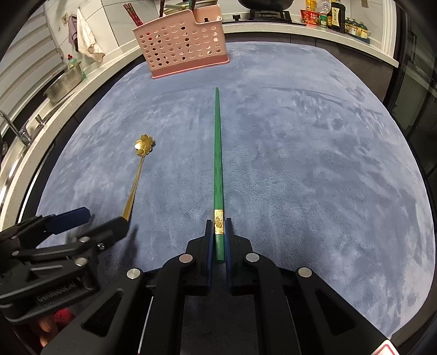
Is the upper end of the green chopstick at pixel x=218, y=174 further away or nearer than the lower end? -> Further away
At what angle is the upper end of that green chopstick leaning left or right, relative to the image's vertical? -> Left by 1 degree
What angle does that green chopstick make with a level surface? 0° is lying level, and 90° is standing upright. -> 1 degree
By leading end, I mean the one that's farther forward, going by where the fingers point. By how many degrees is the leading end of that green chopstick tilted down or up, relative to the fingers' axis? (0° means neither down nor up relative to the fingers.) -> Up by 43 degrees
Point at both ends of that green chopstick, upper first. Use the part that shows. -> x=217, y=87 and x=219, y=261
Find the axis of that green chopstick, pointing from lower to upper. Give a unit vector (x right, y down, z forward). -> x=-0.01, y=-0.83, z=0.56
